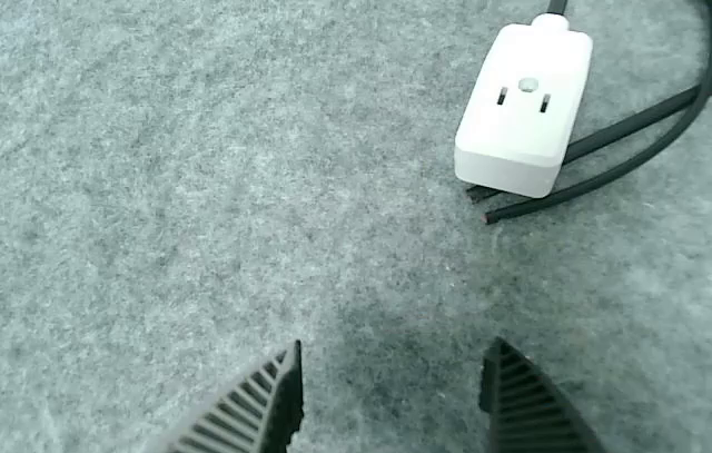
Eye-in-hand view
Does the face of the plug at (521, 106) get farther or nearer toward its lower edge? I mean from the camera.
Nearer

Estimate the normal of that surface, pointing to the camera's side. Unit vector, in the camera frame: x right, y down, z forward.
x=-0.16, y=-0.40, z=-0.90

